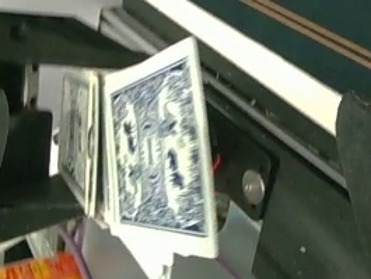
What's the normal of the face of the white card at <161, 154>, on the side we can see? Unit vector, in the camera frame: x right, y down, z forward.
(-0.84, 0.08, -0.54)
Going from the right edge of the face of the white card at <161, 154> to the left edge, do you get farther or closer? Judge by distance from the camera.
Farther.
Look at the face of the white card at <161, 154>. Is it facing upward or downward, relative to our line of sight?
Down.
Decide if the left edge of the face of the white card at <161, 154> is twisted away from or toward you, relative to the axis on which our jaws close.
Away.
